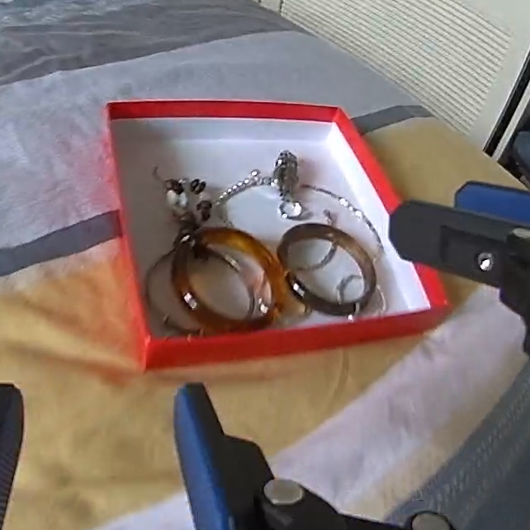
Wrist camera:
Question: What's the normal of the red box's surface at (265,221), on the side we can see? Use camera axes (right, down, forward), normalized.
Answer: [0.30, -0.60, -0.74]

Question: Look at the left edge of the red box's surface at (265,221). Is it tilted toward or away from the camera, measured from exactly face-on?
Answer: Toward the camera

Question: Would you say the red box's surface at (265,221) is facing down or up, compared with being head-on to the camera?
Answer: Up

